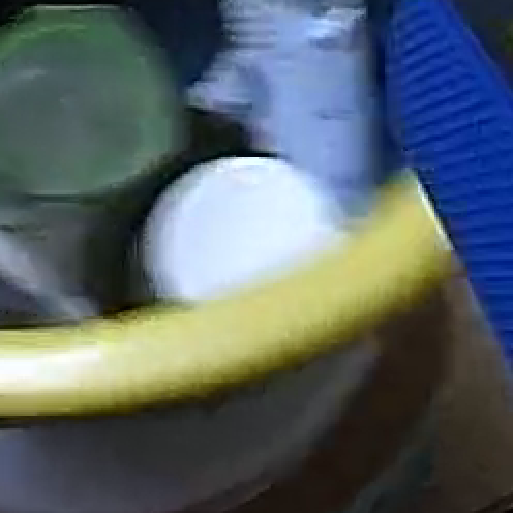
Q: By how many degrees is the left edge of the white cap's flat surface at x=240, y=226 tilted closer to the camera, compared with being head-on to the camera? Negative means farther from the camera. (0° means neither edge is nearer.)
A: 7
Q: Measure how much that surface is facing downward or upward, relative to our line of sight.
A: 13° up.
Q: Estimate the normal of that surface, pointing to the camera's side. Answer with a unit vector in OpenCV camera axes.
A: [0.12, -0.21, -0.97]
